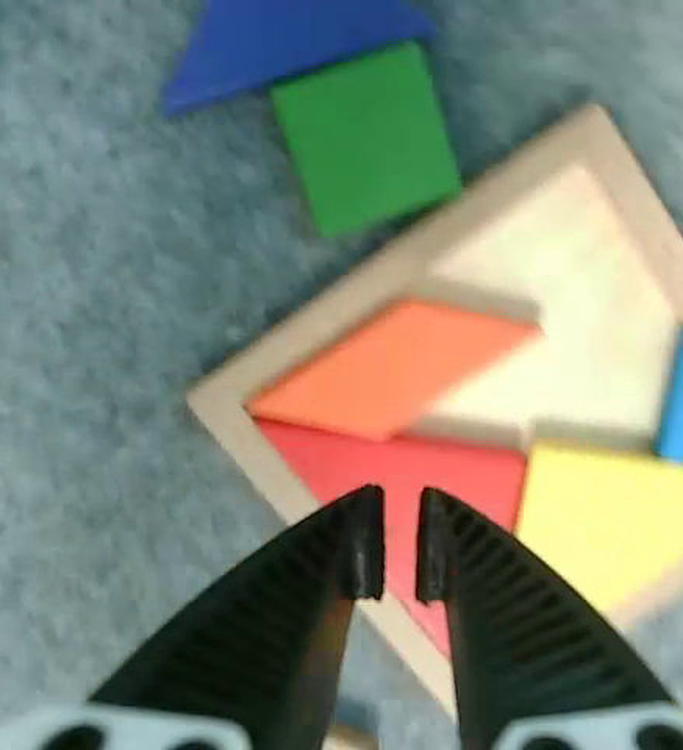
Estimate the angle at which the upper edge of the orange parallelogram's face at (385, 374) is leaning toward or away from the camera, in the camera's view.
11° toward the camera
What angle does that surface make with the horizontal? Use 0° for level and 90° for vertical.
1°
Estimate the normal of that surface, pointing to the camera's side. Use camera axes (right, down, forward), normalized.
x=-0.04, y=0.20, z=-0.98
